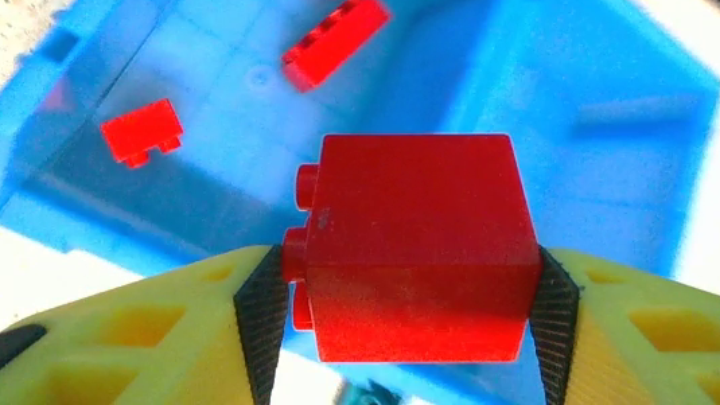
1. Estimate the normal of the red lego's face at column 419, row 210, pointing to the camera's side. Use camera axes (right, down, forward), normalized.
[-0.04, -0.64, -0.77]
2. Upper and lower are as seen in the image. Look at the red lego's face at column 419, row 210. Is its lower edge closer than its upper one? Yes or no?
Yes.
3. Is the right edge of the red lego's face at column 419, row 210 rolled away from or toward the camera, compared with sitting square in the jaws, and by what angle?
1 degree away.
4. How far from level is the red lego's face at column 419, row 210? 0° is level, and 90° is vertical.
49 degrees.
